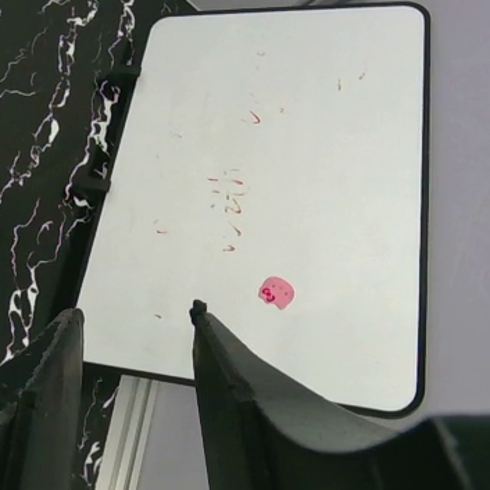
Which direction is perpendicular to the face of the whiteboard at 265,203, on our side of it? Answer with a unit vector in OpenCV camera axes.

x=-0.10, y=-0.42, z=-0.90

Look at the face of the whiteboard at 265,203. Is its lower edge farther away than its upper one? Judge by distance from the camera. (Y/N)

N

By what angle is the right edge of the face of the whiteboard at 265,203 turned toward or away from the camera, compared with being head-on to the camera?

Toward the camera by 5 degrees.

